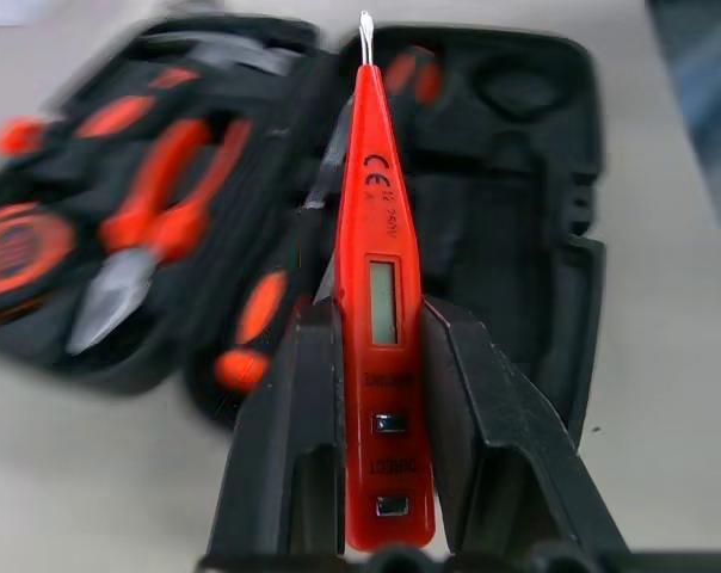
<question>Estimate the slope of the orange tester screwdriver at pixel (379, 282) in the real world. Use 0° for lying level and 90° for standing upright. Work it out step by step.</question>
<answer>Ends: lower (391, 550); upper (366, 12)
Axis, upper to lower (right, down, forward): (0.03, 0.91, -0.41)
Up: (-0.06, -0.53, -0.85)
Result: 8°</answer>
